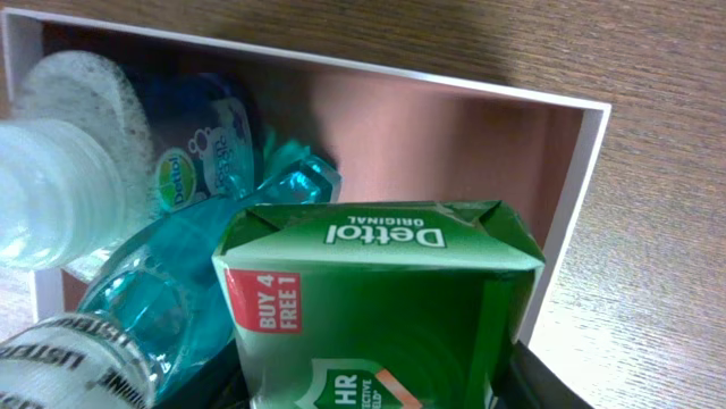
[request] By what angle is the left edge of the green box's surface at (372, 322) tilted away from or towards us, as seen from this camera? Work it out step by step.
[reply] Normal (right, down, forward): x=0.01, y=0.40, z=-0.92
Result: 2° towards
